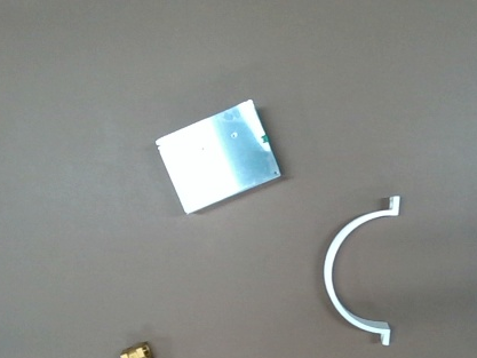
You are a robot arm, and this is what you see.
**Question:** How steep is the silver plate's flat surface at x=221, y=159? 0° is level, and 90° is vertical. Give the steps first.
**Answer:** Normal (right, down, forward): [-0.09, -0.03, -1.00]
Up: [-0.09, -0.05, -0.99]
Result: 1 degree

